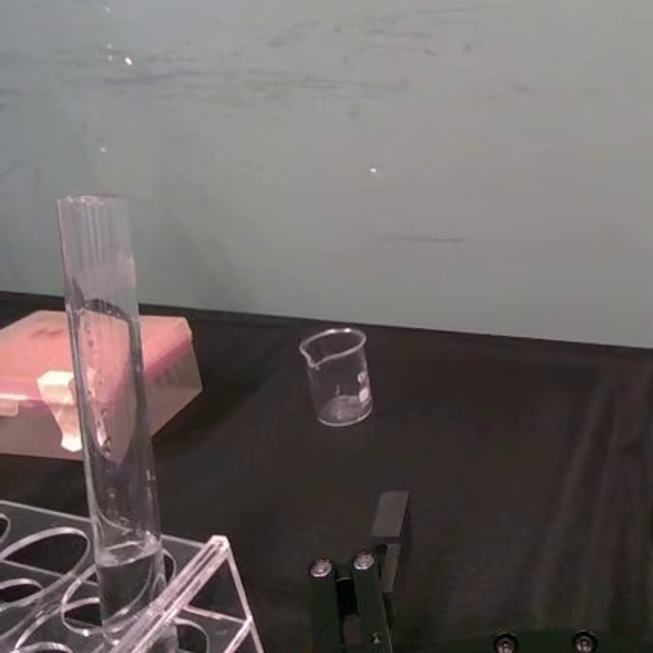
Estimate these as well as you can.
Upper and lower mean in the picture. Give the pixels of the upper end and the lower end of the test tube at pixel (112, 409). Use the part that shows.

(89, 196) and (137, 635)

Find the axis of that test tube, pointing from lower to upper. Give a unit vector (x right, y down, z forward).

(-0.05, -0.98, -0.19)

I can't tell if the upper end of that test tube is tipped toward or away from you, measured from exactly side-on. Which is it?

toward

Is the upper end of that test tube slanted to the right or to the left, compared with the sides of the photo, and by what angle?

left by 6°

